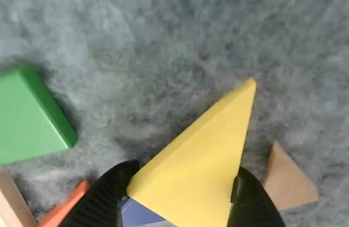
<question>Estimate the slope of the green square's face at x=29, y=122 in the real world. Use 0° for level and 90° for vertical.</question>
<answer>1°</answer>
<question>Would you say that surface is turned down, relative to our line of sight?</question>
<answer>Yes</answer>
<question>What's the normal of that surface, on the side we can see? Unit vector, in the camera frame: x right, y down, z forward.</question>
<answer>[-0.03, 0.53, -0.85]</answer>
